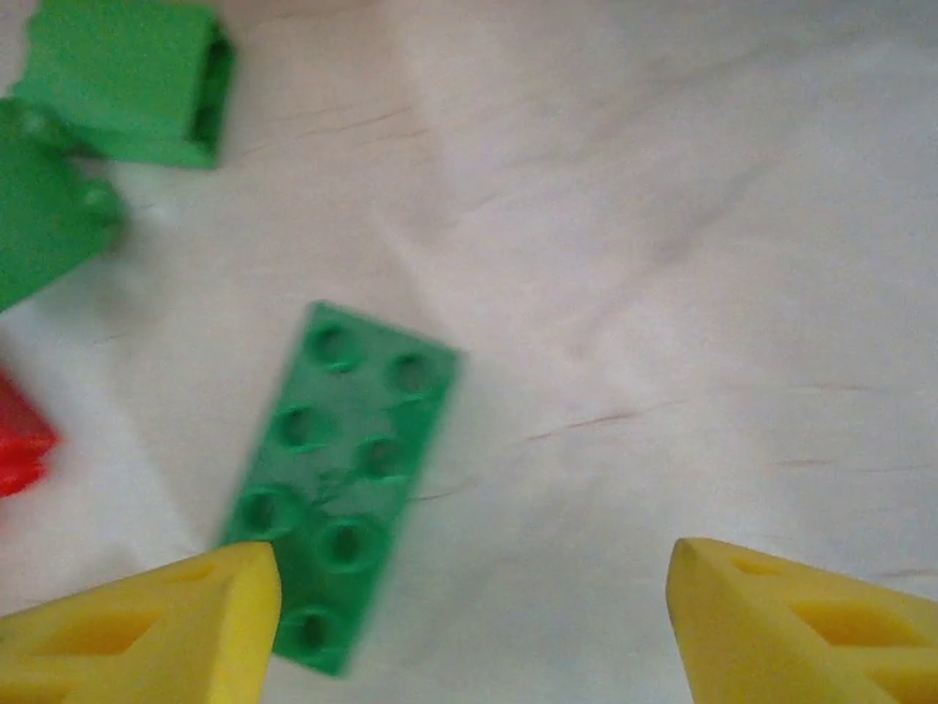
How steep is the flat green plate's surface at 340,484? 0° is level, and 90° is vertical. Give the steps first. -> Normal (right, down, forward): [0.03, -0.13, -0.99]
Up: [0.01, -0.14, -0.99]
Result: 1°
